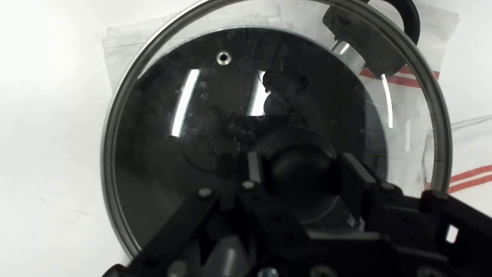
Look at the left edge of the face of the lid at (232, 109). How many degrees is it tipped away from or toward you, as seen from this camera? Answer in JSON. {"direction": "toward", "degrees": 1}
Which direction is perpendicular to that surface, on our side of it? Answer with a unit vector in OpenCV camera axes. [0.06, 0.07, -1.00]
